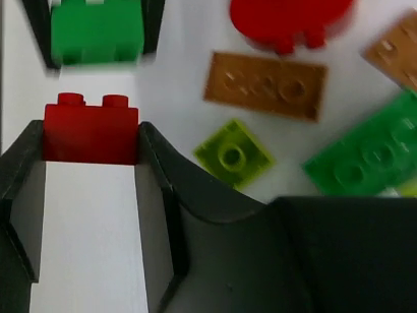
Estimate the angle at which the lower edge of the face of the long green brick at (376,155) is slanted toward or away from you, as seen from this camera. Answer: Toward me by 3 degrees
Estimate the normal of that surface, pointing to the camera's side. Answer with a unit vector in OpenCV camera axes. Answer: (-0.29, -0.05, -0.96)
